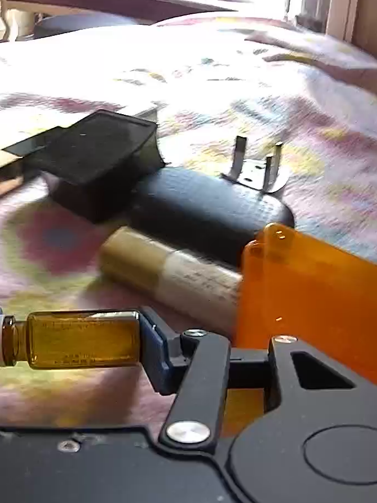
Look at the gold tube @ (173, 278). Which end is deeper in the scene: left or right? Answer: Left.
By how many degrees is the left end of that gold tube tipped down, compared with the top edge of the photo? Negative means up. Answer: -25
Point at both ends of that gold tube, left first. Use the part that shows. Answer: (102, 244) and (243, 311)
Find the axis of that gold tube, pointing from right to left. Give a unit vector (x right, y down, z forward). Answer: (-0.89, -0.39, 0.24)
